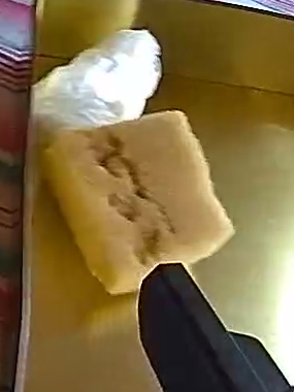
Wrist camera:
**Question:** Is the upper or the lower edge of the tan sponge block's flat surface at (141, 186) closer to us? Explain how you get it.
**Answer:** Normal (right, down, forward): x=0.31, y=-0.47, z=-0.83
Result: The lower edge

